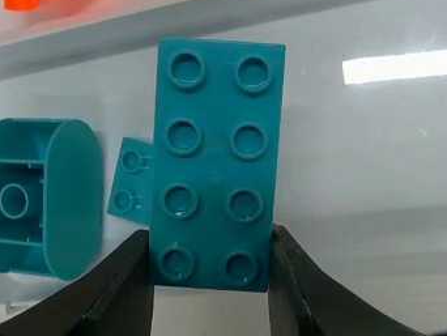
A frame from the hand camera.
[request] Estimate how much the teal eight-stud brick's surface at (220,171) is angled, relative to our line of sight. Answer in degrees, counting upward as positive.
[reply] -7
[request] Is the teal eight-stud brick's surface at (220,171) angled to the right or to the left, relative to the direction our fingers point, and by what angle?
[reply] 1 degree right.
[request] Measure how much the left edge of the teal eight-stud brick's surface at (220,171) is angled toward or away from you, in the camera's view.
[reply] 1 degree away.
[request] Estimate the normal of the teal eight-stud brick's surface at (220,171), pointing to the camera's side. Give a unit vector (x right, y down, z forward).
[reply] x=-0.01, y=0.11, z=-0.99
